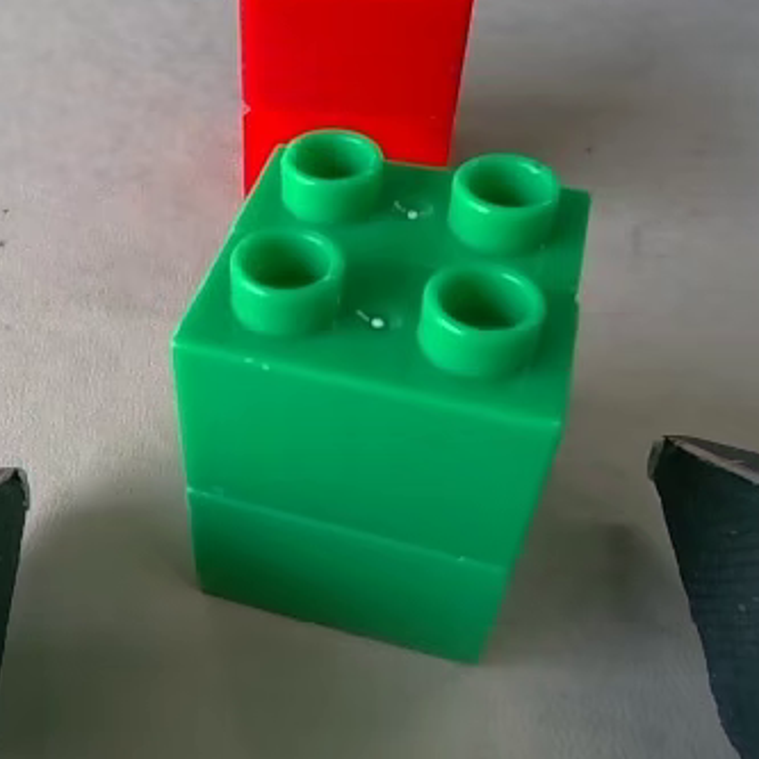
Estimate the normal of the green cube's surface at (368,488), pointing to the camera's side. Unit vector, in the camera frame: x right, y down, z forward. [-0.20, 0.60, -0.78]
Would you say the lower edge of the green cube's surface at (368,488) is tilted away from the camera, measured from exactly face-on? yes
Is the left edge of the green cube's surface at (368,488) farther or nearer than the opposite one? farther
